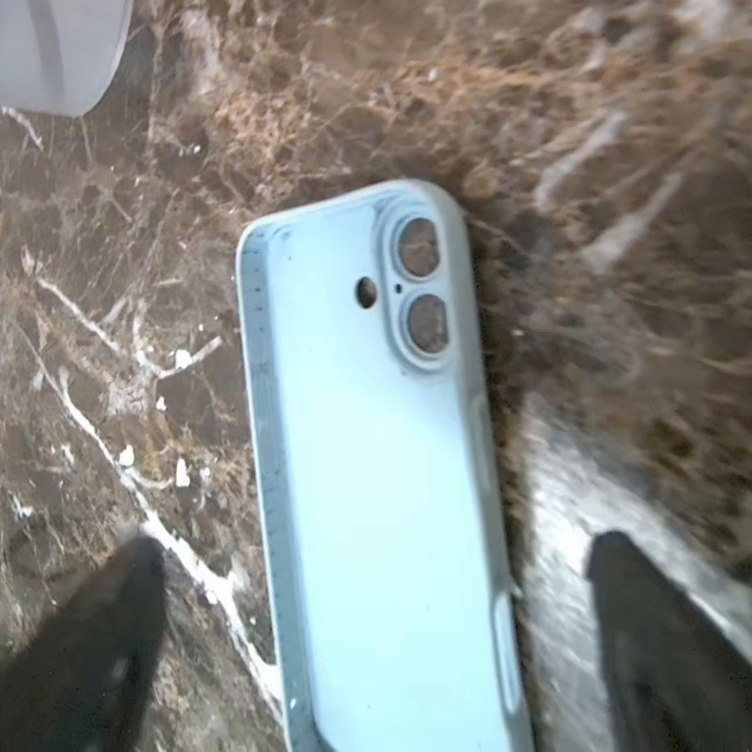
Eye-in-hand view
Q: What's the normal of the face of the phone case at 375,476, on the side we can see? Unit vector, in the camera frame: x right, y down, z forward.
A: [-0.60, 0.19, -0.77]
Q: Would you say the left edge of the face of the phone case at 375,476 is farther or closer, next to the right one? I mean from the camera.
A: Farther.
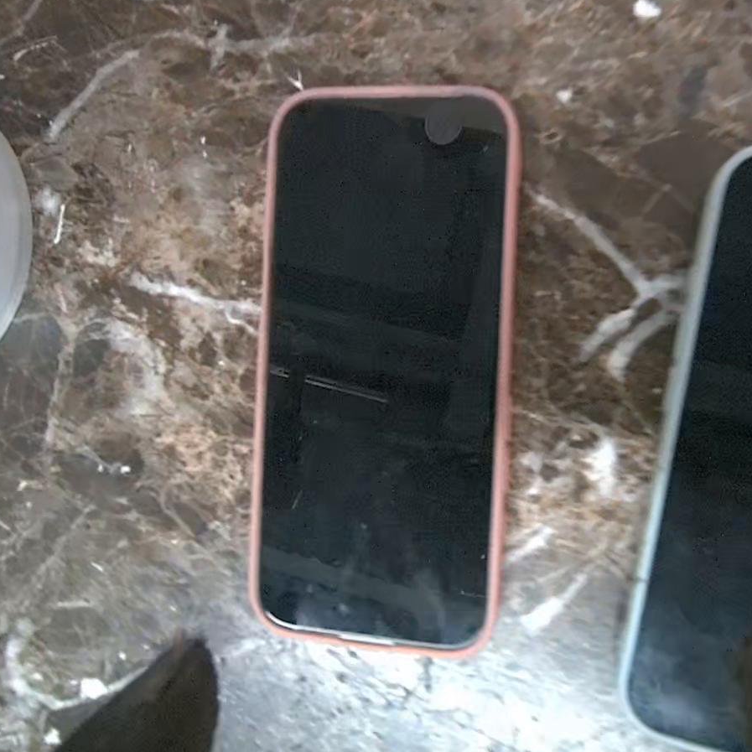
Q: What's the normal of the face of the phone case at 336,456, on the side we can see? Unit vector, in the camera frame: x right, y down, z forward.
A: [-0.32, 0.05, -0.95]
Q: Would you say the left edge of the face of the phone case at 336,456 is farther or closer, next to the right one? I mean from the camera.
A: Farther.
